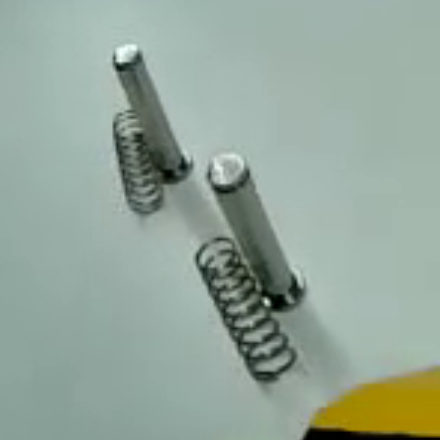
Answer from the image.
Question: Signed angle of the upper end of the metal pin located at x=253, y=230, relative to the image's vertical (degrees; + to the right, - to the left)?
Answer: -26

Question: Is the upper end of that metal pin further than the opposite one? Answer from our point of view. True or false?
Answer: false

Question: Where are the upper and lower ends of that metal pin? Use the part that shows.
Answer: x=218, y=154 and x=291, y=305

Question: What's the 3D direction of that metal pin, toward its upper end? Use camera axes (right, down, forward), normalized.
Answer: x=-0.33, y=-0.63, z=-0.70

